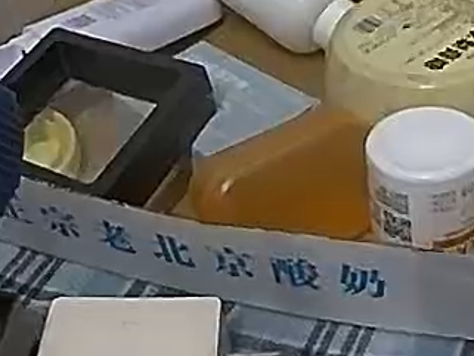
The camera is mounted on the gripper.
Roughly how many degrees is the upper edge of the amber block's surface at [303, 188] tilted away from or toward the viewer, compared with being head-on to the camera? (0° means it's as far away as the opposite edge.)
Toward by 4°

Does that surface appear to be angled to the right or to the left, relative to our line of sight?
Right

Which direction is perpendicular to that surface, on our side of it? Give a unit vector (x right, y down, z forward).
(0.42, 0.06, -0.91)

